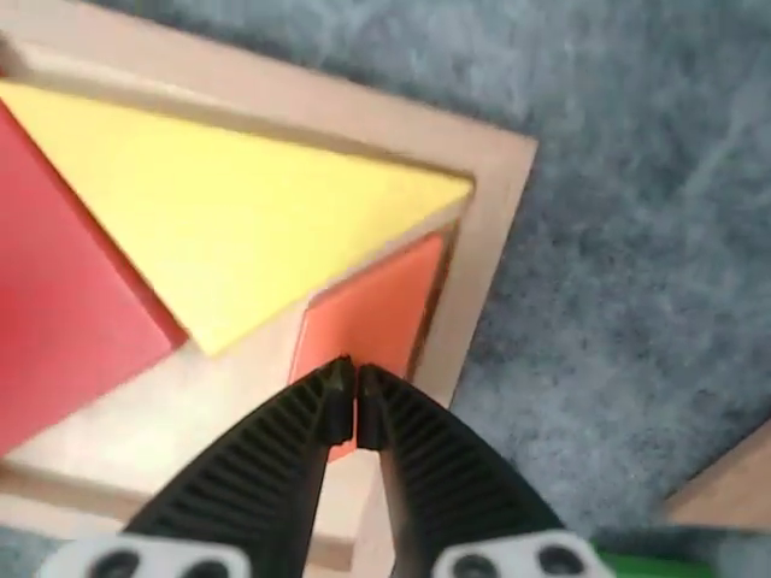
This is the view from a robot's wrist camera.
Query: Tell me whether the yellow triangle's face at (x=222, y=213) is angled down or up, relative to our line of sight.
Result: Down.
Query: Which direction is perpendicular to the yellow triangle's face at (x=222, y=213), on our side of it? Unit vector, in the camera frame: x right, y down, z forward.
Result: x=-0.04, y=0.29, z=-0.96
